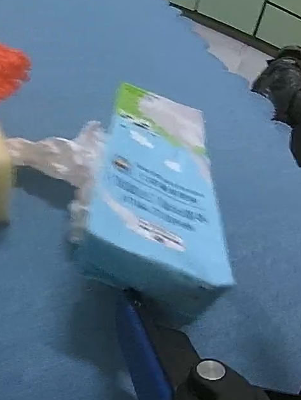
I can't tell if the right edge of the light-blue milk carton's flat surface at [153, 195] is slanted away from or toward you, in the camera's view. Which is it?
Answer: Away.
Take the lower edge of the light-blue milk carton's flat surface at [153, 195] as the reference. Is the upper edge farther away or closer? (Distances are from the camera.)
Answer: Farther away.
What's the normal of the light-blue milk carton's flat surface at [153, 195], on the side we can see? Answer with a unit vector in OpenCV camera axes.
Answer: x=0.42, y=-0.71, z=-0.57
